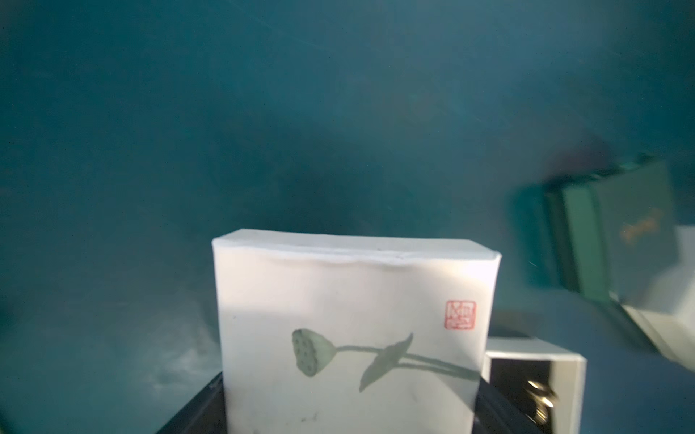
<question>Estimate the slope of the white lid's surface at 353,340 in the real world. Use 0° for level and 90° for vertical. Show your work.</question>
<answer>Normal (right, down, forward): x=0.00, y=0.11, z=-0.99
Up: x=0.26, y=-0.05, z=-0.96
Result: 18 degrees.</answer>
